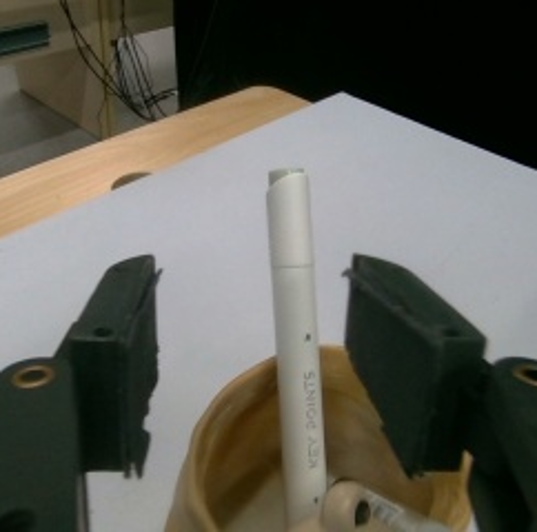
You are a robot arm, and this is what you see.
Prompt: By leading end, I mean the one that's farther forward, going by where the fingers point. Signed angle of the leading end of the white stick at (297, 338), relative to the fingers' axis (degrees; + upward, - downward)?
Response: 65

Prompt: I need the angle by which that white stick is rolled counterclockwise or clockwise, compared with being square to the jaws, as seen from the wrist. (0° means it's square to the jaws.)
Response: 3° counterclockwise

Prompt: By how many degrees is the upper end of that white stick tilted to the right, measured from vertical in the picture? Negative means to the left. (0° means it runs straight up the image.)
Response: -3

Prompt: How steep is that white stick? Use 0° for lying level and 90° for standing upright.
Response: 41°

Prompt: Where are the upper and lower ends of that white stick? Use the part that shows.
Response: (287, 168) and (307, 527)

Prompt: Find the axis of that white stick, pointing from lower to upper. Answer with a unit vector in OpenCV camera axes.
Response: x=-0.05, y=-0.99, z=0.10

